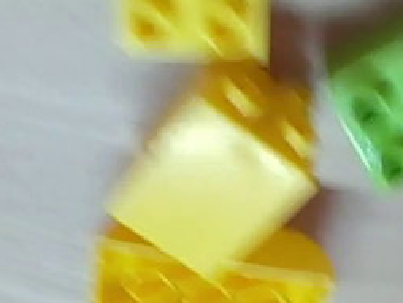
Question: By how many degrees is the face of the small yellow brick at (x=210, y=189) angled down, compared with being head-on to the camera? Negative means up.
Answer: 34

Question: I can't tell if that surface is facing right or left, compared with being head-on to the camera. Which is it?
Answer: left

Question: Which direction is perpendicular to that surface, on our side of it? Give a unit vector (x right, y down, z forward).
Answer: x=-0.13, y=0.51, z=-0.85

